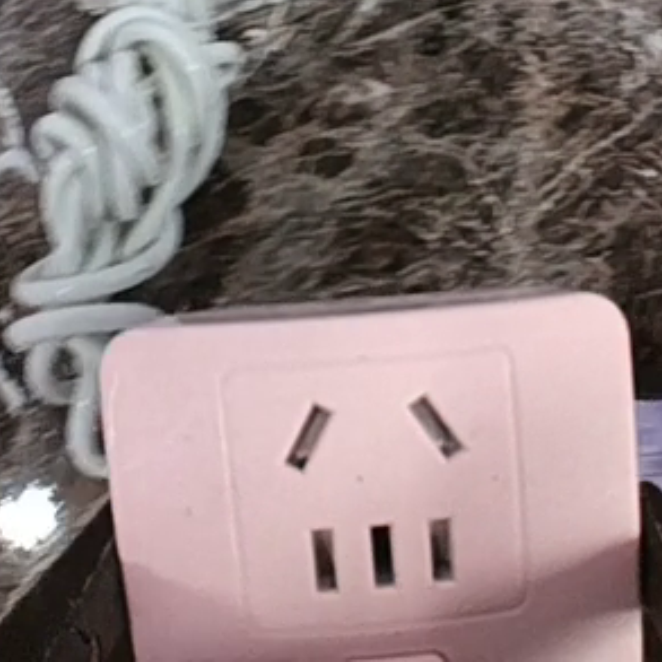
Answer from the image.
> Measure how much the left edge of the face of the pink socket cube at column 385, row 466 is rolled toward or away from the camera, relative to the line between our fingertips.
Toward by 5°.
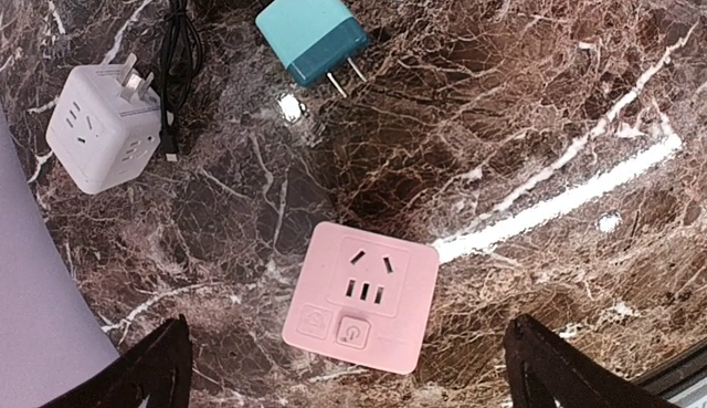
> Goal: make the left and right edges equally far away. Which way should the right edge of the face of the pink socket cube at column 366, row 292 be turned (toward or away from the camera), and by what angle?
Turn it toward the camera by 2°.
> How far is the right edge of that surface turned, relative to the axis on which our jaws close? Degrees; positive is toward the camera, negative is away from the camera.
0
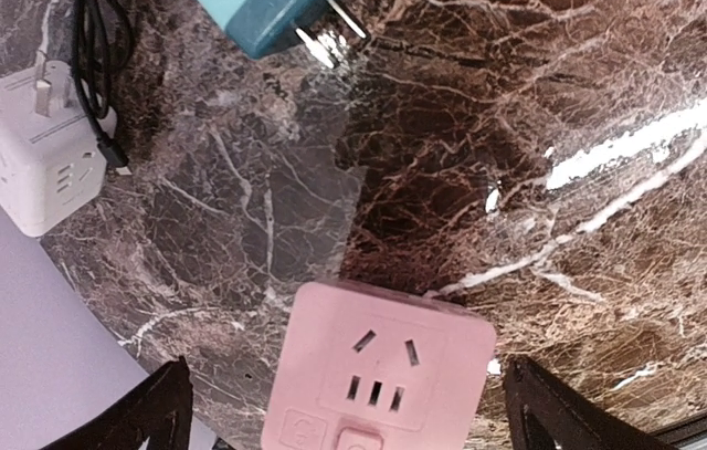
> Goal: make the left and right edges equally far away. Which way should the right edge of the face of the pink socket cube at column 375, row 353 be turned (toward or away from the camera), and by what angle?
Turn it away from the camera by 5°.
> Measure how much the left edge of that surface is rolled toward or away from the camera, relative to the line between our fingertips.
Away by 8°.
